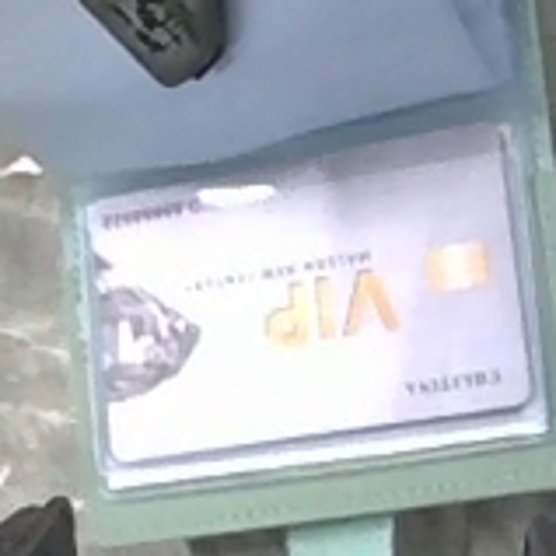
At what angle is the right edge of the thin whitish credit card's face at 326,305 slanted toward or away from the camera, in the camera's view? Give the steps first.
Normal (right, down, forward): (-0.30, -0.09, -0.95)
Result: 16° toward the camera
